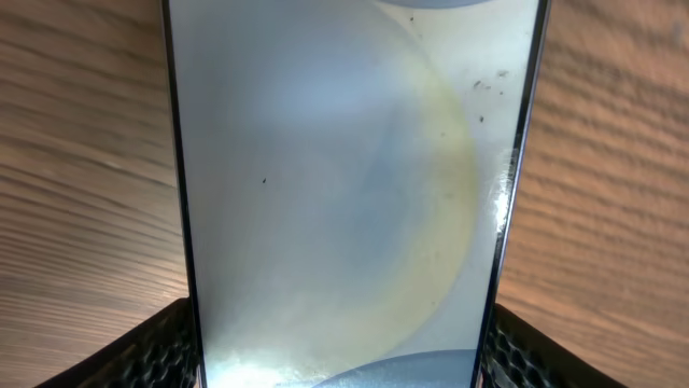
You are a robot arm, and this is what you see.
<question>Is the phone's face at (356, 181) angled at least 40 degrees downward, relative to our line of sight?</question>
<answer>no</answer>
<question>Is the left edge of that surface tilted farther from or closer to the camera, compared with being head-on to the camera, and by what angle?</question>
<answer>3 degrees closer</answer>
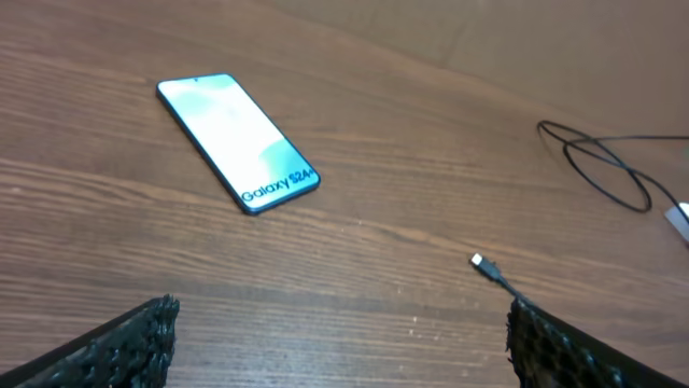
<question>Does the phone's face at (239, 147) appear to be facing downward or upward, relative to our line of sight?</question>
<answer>up</answer>
